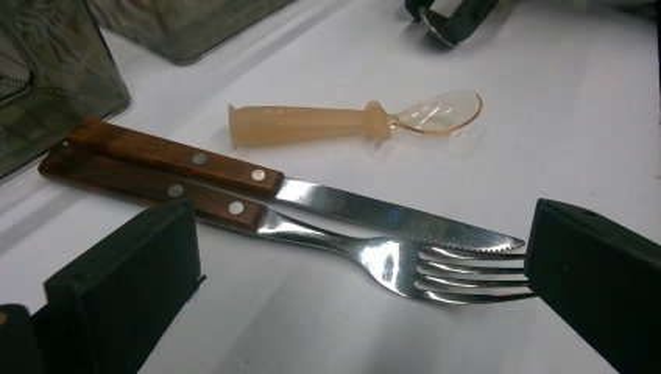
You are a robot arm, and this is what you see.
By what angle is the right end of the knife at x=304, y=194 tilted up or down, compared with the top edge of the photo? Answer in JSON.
{"direction": "down", "degrees": 16}

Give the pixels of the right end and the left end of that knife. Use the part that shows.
x=521, y=254 and x=70, y=129

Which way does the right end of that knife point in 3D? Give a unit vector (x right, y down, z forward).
(0.96, 0.27, -0.02)

